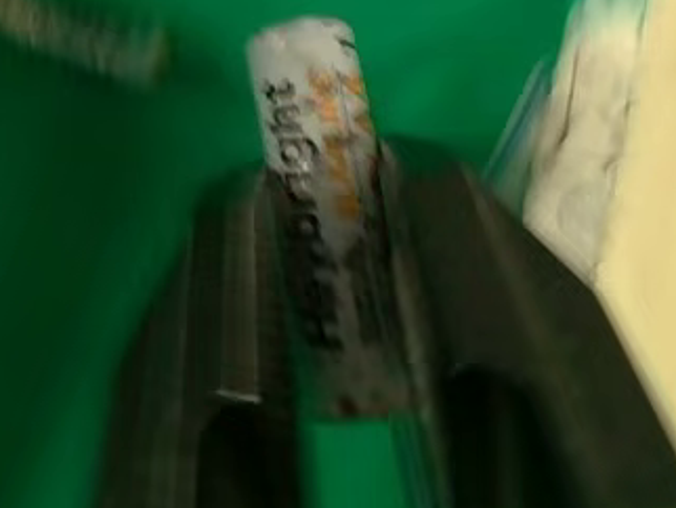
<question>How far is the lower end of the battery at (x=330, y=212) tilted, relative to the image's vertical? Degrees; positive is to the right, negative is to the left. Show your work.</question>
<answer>Ends: lower (x=360, y=417); upper (x=302, y=18)
Result: 8</answer>
